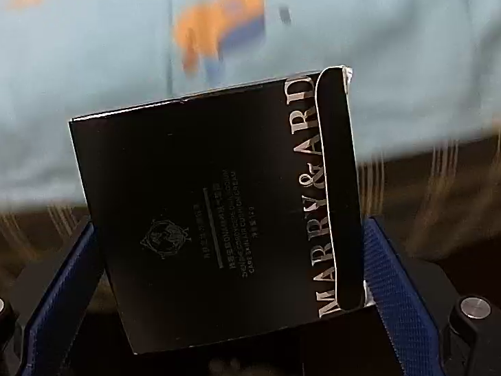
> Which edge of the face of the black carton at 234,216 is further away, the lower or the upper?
the lower edge
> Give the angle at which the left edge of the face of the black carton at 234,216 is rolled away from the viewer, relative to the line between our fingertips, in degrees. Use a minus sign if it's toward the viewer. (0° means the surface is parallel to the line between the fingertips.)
1
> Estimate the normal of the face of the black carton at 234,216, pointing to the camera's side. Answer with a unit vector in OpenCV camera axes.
x=0.03, y=0.20, z=-0.98
